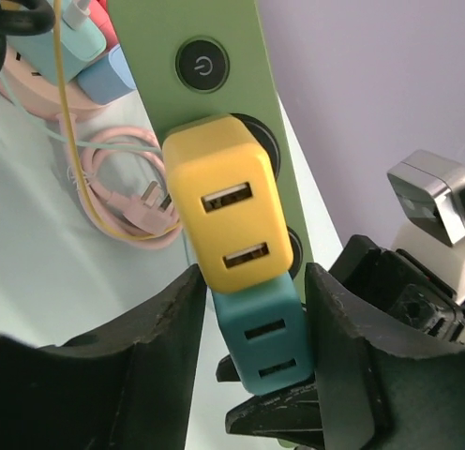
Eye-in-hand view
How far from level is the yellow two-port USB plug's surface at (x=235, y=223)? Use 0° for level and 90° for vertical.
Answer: 46°
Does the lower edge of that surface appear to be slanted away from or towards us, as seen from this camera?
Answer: Away from us
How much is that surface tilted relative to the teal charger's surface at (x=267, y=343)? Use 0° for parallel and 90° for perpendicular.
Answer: 2°
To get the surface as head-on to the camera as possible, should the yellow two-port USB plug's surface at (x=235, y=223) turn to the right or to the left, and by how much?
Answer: Turn it 9° to the left
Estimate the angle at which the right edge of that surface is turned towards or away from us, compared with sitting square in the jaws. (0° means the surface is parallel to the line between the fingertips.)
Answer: 12° away from us
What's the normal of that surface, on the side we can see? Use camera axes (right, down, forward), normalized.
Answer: [0.14, 0.37, -0.92]
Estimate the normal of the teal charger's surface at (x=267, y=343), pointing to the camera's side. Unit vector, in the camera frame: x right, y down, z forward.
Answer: [0.12, 0.39, -0.91]
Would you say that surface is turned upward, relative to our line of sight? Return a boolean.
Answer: False
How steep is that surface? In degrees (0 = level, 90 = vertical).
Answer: 48°
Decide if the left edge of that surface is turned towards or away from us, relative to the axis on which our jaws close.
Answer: Towards us
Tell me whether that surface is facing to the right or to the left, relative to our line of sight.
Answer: To the right
